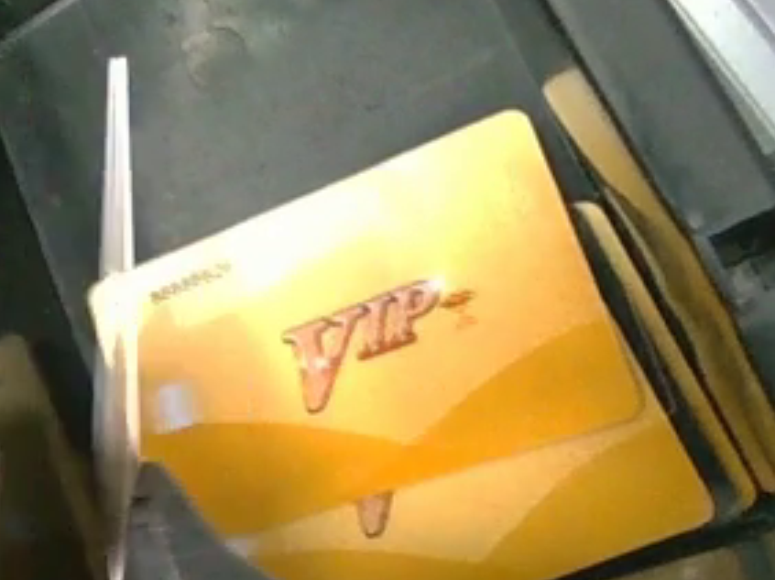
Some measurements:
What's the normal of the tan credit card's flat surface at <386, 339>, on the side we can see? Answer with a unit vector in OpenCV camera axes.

x=-0.21, y=-0.16, z=-0.97

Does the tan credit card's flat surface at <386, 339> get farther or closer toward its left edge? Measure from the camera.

Farther

